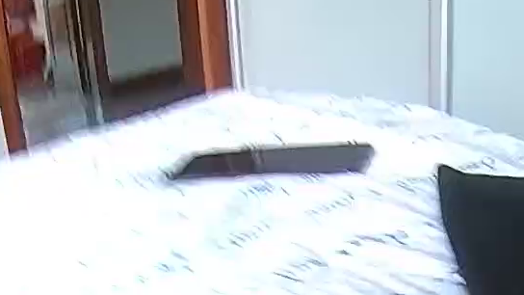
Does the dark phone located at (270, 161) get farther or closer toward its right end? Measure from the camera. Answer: Closer.
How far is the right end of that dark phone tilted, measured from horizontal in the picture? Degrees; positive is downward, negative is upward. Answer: -3
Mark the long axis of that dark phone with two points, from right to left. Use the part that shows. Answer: (373, 158) and (168, 169)
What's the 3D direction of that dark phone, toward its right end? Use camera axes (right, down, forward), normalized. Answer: [0.96, -0.05, -0.26]
